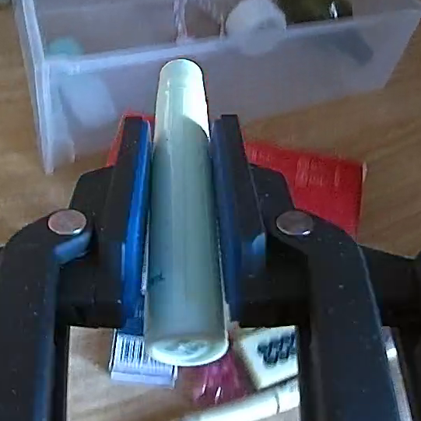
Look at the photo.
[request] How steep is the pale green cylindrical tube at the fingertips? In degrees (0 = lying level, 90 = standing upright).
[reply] 5°
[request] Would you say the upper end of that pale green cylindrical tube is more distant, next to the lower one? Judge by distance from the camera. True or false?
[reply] true
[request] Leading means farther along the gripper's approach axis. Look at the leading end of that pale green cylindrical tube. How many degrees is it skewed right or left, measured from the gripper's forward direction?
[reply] 0°
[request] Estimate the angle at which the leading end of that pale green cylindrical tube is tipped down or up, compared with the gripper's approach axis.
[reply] up by 14°
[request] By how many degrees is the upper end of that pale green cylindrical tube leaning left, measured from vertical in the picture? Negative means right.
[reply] 1
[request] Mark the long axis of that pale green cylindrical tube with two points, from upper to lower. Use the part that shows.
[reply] (180,60) and (183,365)
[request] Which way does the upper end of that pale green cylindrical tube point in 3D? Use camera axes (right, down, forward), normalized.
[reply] (-0.05, -0.80, 0.60)
